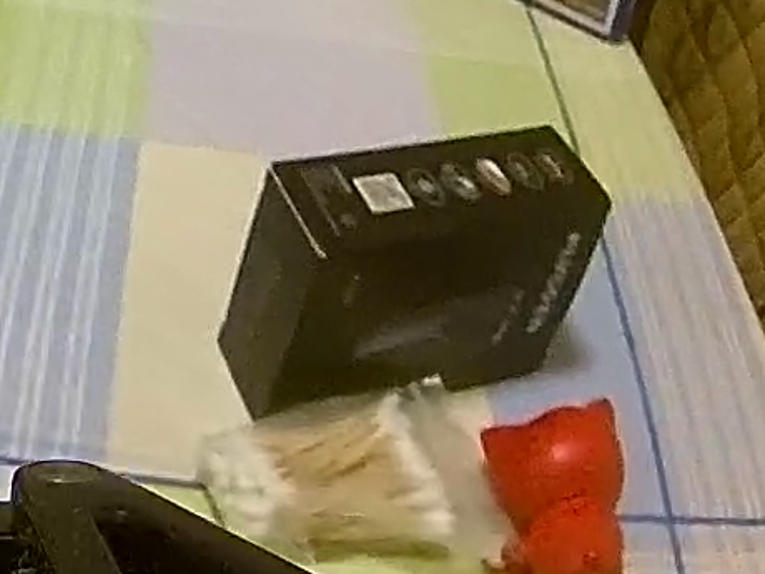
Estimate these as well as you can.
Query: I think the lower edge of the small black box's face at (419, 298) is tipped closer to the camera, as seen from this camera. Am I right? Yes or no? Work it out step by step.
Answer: Normal (right, down, forward): (0.46, 0.65, -0.61)
Result: no
